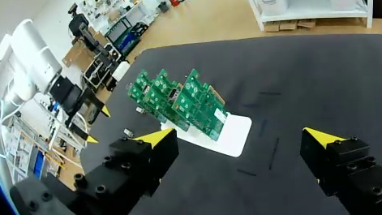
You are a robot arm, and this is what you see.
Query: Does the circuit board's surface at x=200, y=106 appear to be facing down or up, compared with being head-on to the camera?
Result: Down.
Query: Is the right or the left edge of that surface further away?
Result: The right edge.
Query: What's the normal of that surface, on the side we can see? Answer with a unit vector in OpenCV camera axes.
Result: (0.72, 0.15, -0.68)
